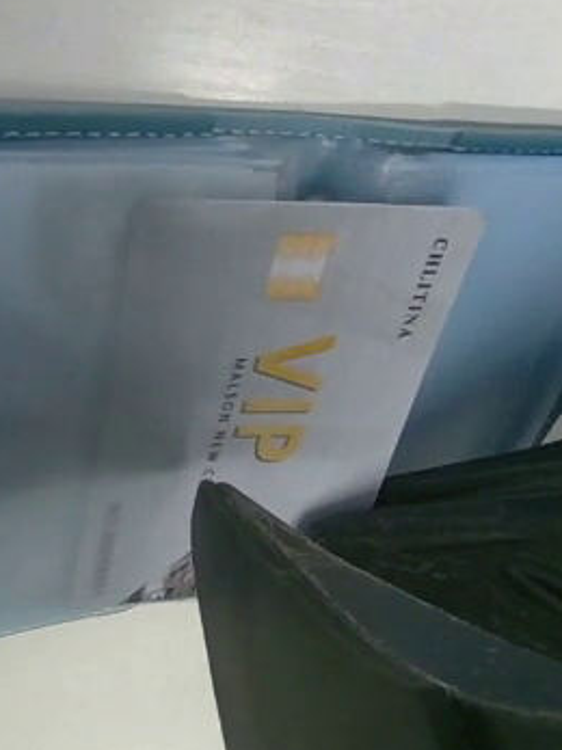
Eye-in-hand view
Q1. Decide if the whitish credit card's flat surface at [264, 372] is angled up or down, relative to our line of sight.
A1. down

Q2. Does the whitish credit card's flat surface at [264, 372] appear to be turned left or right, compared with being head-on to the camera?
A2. right

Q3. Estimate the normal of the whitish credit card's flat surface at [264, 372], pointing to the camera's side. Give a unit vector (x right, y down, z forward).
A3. [0.44, 0.56, -0.71]

